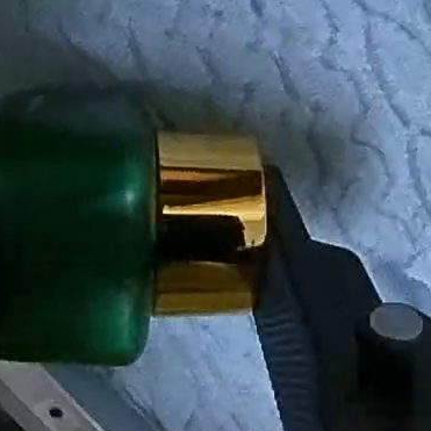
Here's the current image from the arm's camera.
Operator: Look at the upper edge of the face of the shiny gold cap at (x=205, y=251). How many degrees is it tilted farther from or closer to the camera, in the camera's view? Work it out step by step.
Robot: Normal (right, down, forward): (0.09, 0.24, -0.97)
Result: 17 degrees closer
